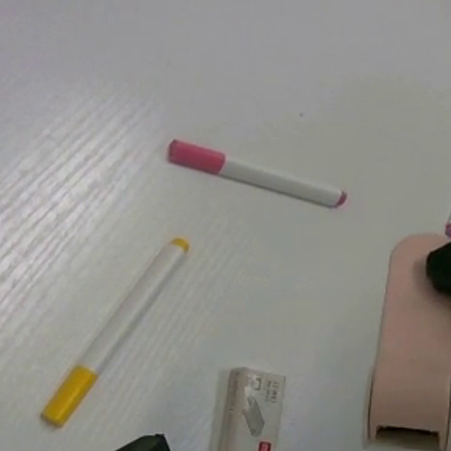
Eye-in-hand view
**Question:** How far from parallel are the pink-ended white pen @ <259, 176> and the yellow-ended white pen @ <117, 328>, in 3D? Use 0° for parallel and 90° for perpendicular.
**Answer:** 59°.

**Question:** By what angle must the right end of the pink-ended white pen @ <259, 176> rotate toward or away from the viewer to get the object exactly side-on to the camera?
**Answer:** Turn it toward the viewer by 26°.

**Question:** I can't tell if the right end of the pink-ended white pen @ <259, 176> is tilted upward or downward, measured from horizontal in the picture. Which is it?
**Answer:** Down.

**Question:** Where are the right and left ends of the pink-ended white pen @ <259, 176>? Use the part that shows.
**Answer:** <344, 201> and <168, 149>

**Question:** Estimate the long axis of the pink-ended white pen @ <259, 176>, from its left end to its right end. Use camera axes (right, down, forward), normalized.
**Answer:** x=0.90, y=0.19, z=0.39

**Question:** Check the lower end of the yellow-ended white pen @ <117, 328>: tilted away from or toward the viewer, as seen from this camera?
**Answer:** Toward.

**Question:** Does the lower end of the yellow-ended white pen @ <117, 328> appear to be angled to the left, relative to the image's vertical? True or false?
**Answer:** True.

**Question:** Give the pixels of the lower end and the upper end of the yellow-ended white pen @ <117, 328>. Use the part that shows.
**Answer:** <49, 422> and <183, 239>

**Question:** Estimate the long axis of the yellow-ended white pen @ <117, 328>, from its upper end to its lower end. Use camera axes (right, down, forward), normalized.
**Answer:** x=-0.50, y=0.70, z=-0.52

